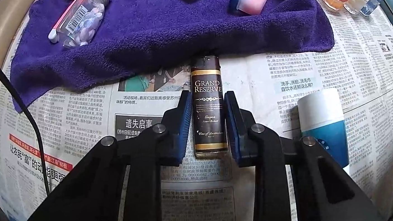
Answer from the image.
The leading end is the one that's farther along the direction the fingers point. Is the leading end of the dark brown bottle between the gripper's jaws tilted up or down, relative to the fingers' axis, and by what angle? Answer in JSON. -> {"direction": "up", "degrees": 44}
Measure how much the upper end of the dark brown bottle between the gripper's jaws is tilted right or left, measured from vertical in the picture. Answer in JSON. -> {"direction": "left", "degrees": 4}
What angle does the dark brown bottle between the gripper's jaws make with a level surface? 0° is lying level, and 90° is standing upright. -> 2 degrees.
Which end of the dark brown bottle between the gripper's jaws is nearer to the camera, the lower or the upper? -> Lower.
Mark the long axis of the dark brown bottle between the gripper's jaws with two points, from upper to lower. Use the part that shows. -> x=204, y=56 and x=212, y=157
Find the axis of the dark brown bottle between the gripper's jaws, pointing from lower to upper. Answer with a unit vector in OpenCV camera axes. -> (-0.05, -0.98, 0.19)
